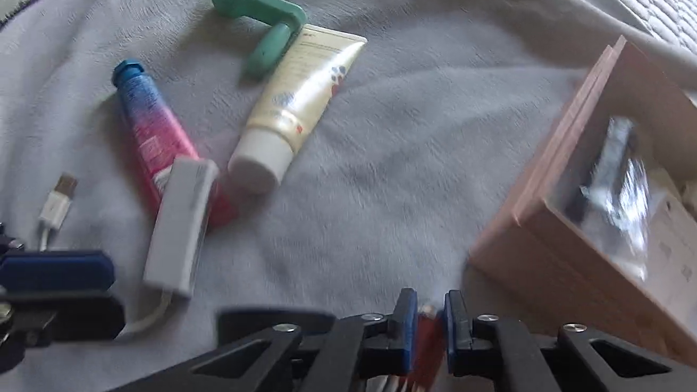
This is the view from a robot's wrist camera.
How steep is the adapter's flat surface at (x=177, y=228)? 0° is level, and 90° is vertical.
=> 8°
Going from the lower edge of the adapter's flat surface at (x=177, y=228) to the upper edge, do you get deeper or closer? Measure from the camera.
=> Deeper
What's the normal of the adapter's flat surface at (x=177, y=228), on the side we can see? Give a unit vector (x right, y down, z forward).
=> (0.10, -0.33, -0.94)
